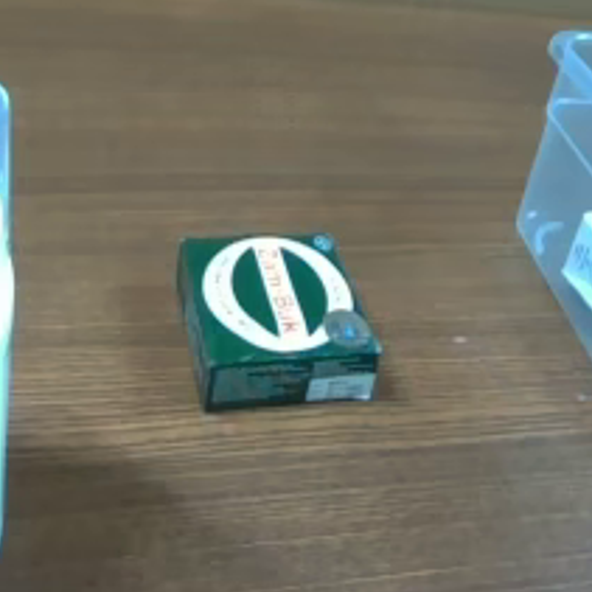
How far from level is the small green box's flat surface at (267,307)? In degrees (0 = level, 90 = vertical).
4°.
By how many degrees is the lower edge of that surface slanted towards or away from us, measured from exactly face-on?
44° towards us.
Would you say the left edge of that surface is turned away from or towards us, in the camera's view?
Towards us.
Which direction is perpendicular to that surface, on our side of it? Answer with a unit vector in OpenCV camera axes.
x=0.13, y=-0.70, z=-0.71
